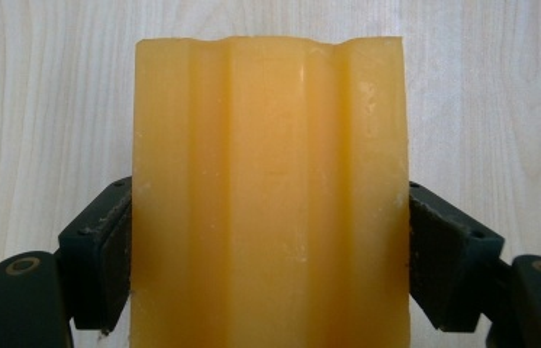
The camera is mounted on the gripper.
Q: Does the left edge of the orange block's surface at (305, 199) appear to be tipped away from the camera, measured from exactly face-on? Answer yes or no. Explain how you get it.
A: Normal (right, down, forward): (0.19, -0.03, -0.98)
Result: No
